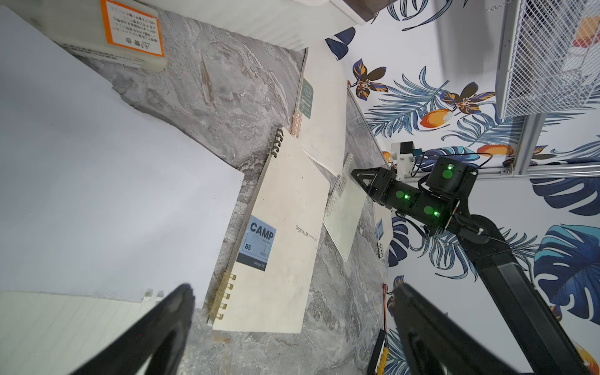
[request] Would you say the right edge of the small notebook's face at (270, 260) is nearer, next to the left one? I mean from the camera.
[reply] No
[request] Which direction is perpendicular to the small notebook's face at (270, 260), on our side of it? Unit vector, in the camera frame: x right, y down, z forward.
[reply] (0.81, -0.04, -0.58)
